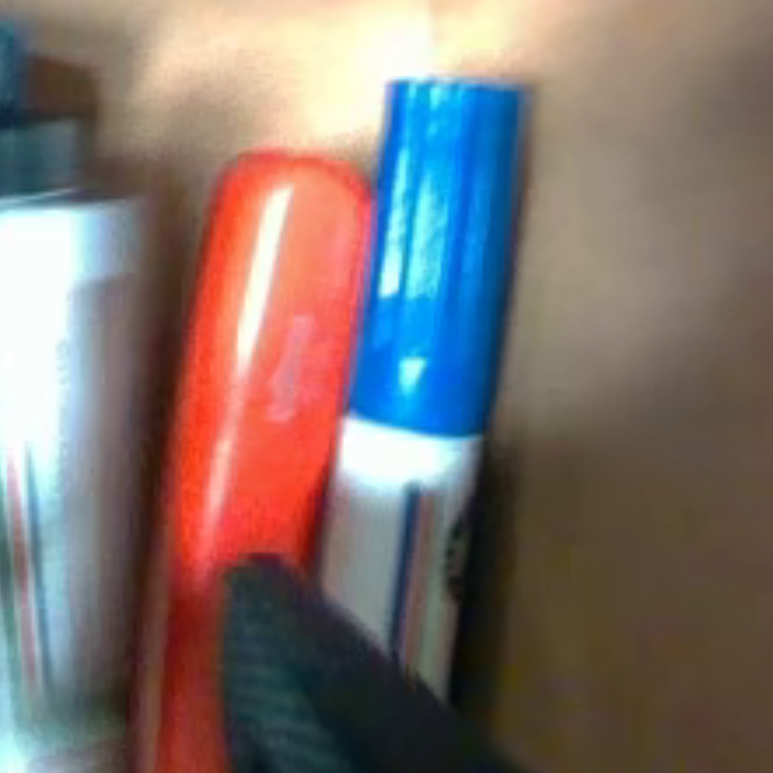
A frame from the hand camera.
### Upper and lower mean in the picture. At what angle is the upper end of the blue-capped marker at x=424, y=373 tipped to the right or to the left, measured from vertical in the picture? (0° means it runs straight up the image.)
to the right by 10°

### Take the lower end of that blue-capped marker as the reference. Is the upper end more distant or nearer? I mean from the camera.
nearer

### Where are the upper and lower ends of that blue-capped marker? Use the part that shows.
x=472, y=81 and x=372, y=674

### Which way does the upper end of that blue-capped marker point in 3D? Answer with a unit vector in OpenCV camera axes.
x=0.17, y=-0.97, z=-0.19

